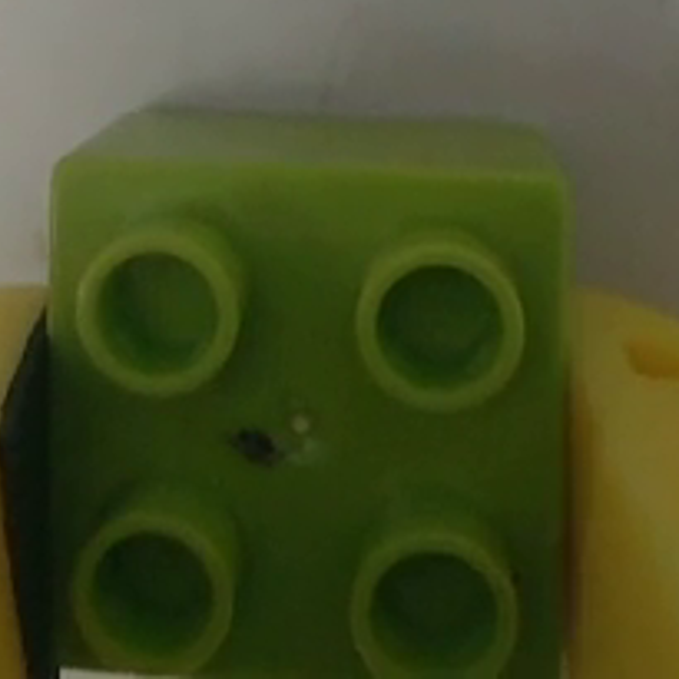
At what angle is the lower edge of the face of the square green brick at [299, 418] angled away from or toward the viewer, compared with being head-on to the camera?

21° away

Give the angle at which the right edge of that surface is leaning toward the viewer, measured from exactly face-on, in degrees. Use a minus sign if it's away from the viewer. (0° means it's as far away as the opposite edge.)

3

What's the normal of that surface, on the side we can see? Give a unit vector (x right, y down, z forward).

[-0.02, 0.31, -0.95]

